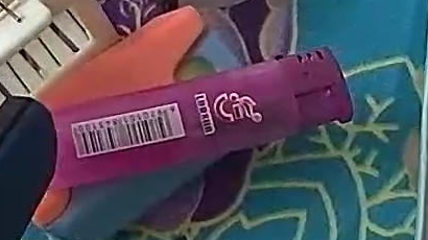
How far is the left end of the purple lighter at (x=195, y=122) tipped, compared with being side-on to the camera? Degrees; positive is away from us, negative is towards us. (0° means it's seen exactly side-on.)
-3

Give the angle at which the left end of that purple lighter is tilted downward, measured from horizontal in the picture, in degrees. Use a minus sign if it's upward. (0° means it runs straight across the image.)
15

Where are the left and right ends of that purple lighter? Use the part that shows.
(x=45, y=160) and (x=344, y=77)

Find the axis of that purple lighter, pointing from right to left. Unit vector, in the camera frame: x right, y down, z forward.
(-0.96, 0.28, -0.07)

